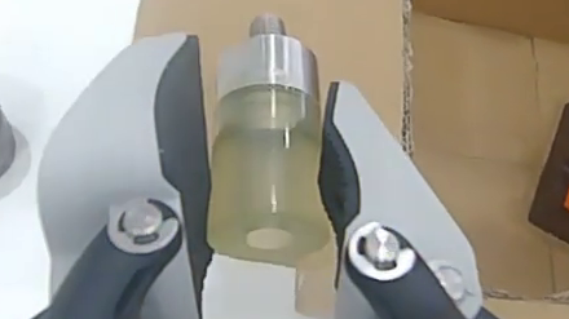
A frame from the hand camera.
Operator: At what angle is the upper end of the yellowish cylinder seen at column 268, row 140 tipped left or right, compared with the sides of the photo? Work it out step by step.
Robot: Ends: upper column 271, row 16; lower column 266, row 266
Result: right by 1 degree
